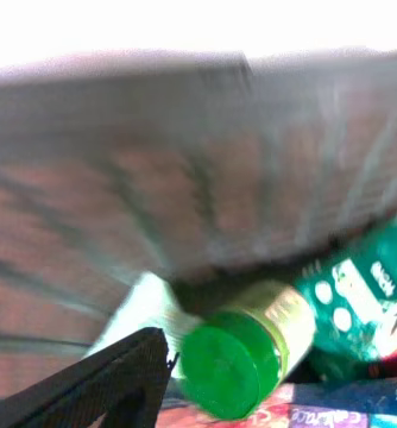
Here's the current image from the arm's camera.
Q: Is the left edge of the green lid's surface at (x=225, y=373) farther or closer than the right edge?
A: farther
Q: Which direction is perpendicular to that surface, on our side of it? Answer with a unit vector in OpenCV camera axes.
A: (-0.67, 0.00, -0.74)
